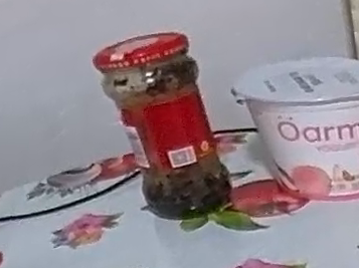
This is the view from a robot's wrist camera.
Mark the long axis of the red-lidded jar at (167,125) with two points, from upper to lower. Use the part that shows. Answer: (132,37) and (197,214)
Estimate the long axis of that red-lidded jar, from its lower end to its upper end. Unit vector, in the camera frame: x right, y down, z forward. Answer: [-0.27, -0.91, -0.33]
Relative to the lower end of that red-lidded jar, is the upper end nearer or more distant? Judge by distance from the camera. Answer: nearer
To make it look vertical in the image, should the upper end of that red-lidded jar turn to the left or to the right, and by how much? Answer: turn it to the right by 20 degrees
